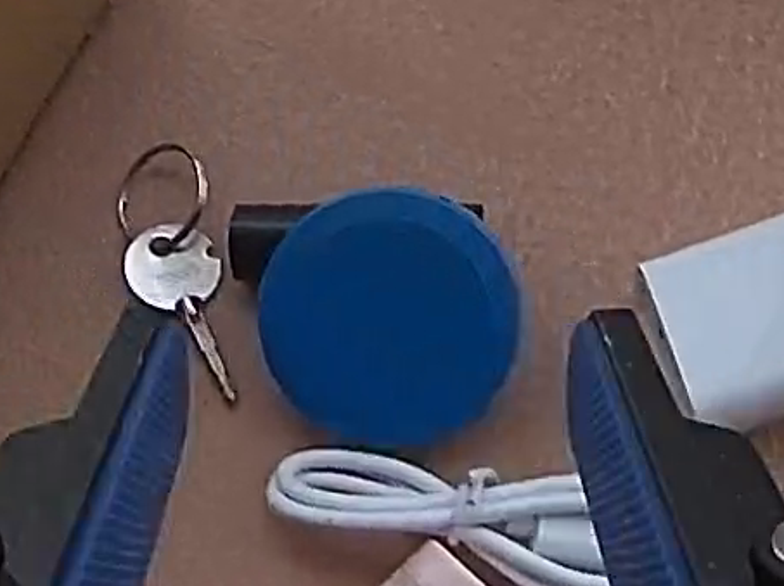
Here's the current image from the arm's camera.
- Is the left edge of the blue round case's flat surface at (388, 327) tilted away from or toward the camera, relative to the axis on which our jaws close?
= away
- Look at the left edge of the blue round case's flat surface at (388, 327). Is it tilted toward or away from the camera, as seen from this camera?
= away
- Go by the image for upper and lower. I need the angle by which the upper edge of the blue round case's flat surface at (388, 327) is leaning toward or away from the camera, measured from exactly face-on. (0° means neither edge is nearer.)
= 9° toward
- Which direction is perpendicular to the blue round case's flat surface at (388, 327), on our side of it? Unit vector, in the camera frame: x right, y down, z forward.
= [-0.14, 0.12, -0.98]
